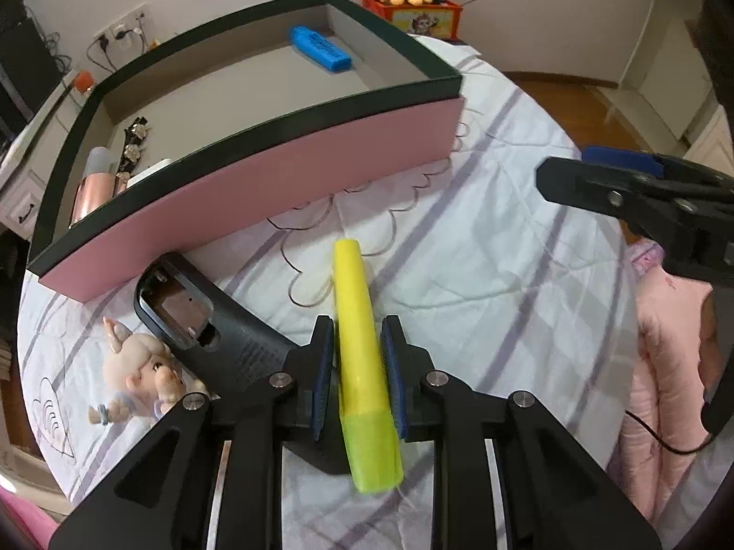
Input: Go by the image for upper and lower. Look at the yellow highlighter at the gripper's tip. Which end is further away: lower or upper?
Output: the upper end
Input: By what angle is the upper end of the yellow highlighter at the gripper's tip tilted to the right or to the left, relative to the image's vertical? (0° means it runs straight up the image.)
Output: to the left by 7°
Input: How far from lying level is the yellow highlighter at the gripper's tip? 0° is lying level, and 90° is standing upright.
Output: 17°
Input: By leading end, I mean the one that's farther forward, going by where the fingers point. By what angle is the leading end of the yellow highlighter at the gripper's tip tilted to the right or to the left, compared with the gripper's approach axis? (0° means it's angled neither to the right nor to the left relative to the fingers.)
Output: to the left by 7°
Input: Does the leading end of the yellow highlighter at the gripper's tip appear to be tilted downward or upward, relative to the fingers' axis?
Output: upward
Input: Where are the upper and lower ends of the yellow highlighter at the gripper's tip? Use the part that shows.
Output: (345, 239) and (377, 492)
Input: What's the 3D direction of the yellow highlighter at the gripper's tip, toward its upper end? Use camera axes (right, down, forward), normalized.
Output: (-0.13, -0.79, 0.59)
